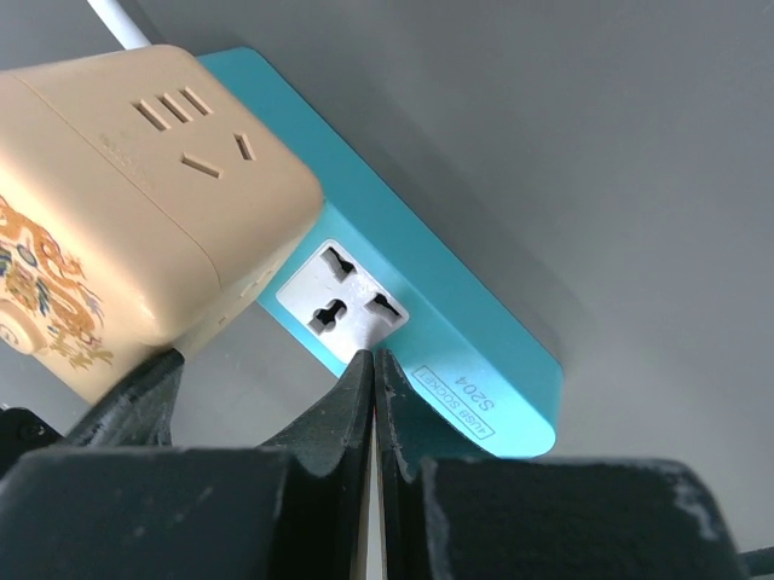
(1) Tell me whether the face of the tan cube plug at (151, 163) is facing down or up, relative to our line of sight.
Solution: up
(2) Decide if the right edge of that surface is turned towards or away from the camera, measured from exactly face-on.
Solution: away from the camera
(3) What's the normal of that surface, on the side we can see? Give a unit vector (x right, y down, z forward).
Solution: x=0.56, y=-0.48, z=-0.68
